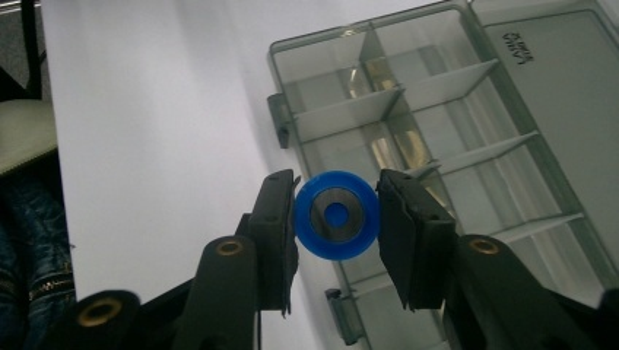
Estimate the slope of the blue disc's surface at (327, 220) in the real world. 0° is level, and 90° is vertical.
20 deg
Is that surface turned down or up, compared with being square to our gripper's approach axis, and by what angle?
14 deg up
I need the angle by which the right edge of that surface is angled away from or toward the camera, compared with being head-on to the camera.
3 deg away from the camera
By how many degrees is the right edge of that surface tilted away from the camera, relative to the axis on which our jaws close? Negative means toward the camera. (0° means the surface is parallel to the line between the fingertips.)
-1
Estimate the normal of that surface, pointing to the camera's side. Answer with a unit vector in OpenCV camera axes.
(0.00, 0.07, -1.00)
